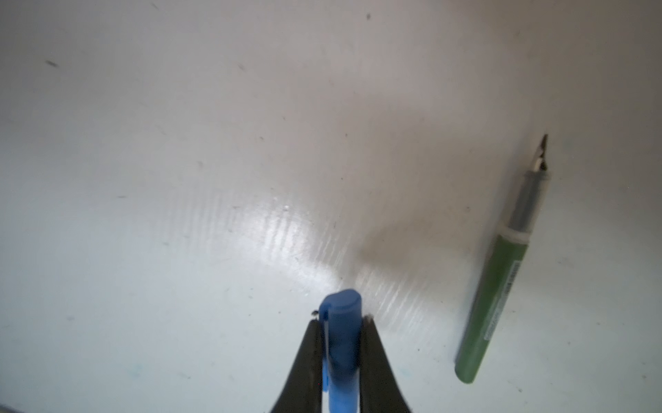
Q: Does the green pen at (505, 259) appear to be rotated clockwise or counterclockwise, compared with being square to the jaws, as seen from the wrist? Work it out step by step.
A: Ends: upper (549, 135); lower (462, 381)
Axis, lower to upper (right, down, forward): [0.16, -0.95, -0.26]
Fingers: [0.02, -0.47, 0.88]
Result: CW.
